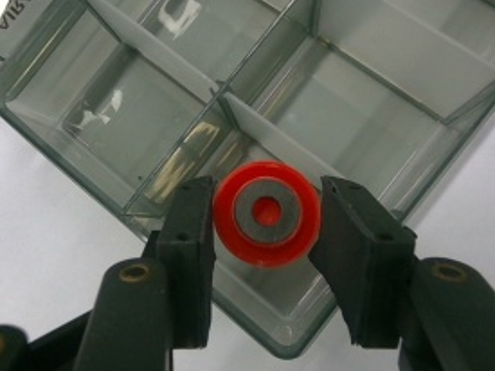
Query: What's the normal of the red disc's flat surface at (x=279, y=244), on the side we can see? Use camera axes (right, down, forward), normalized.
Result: [-0.03, 0.11, -0.99]
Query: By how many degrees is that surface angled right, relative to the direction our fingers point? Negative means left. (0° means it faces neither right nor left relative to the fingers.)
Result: -3
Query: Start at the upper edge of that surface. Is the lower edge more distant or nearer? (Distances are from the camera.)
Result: more distant
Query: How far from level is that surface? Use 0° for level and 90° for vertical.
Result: 13°
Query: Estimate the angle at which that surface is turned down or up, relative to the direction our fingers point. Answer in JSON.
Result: {"direction": "up", "degrees": 12}
